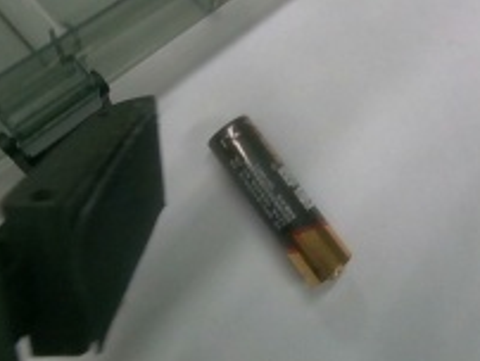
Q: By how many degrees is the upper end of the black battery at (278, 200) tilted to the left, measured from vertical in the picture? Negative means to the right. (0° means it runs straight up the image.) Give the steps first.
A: Ends: upper (225, 125); lower (334, 278)
Result: 35
